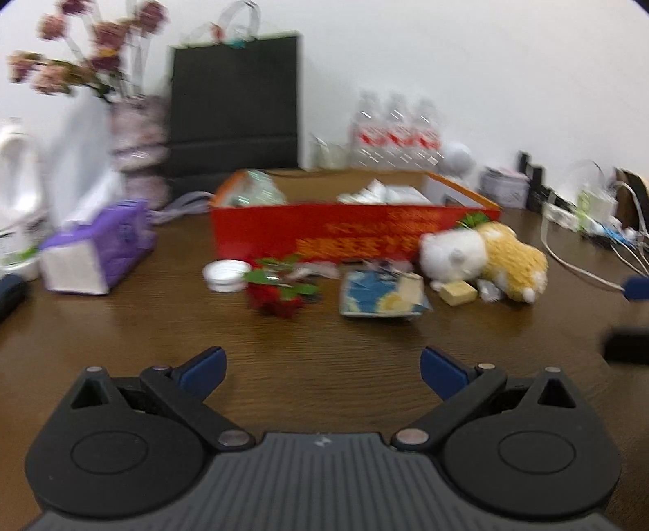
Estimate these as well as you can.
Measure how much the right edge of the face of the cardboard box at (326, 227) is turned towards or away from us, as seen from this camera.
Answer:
8 deg away
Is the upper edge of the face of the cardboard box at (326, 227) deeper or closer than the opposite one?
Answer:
Closer
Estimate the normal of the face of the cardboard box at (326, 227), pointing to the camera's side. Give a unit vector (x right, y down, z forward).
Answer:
[0.12, 0.49, -0.86]
